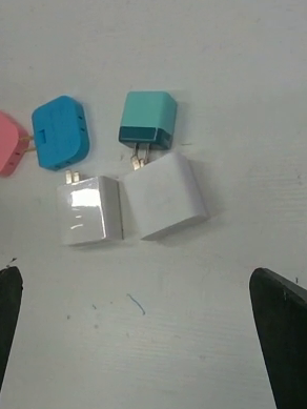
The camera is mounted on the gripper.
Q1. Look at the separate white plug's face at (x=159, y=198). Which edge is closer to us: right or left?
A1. Right.

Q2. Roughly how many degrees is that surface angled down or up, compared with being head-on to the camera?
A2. Up by 7 degrees.

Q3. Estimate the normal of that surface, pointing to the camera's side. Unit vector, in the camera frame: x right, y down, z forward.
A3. (-0.43, -0.10, -0.90)

